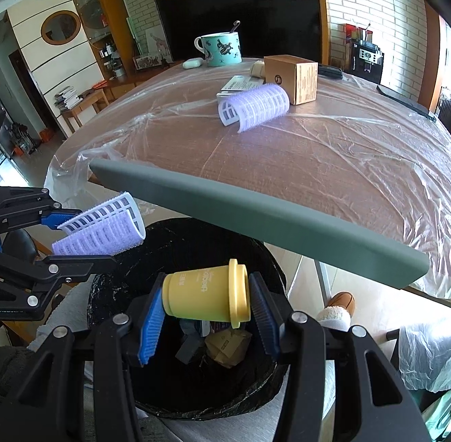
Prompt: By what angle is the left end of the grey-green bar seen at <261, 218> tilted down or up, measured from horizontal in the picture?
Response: up by 19 degrees

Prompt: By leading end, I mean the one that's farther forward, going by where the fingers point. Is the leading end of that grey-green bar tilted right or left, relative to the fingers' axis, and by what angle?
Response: left by 64 degrees

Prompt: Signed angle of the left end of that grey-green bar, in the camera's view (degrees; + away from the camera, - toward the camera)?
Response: 20

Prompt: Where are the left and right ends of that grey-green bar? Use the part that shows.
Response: <88, 167> and <424, 281>

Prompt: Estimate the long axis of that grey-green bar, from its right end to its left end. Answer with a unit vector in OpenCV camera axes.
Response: [-0.90, -0.31, 0.30]

